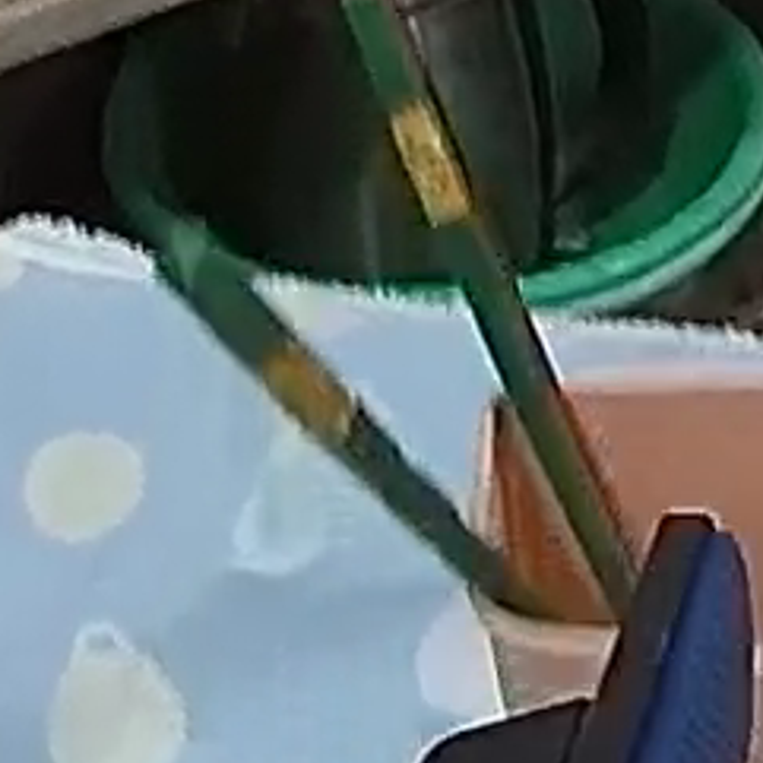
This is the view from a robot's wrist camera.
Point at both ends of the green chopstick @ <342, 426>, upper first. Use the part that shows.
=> <154, 224> and <537, 620>
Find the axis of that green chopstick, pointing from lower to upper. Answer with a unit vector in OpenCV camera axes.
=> [-0.44, -0.48, -0.76]
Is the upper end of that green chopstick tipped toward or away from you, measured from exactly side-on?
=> Toward.
